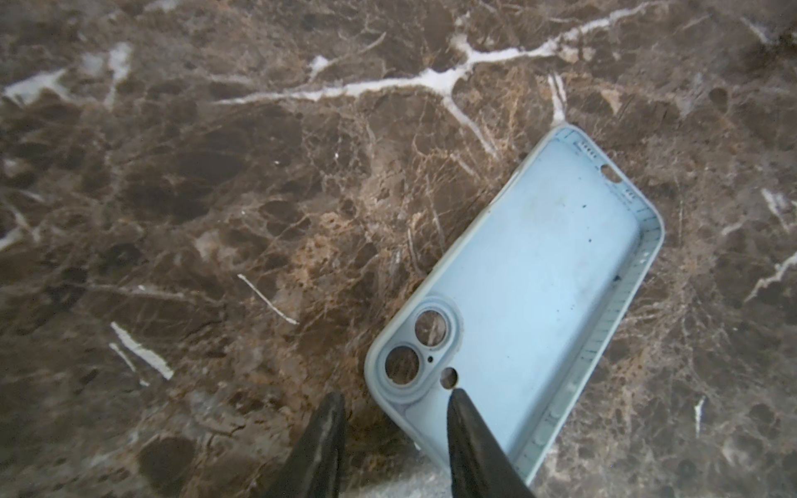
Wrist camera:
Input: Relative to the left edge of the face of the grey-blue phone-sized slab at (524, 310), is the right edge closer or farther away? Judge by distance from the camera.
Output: farther away
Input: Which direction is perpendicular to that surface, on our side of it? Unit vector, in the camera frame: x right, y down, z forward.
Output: [0.19, -0.19, -0.96]
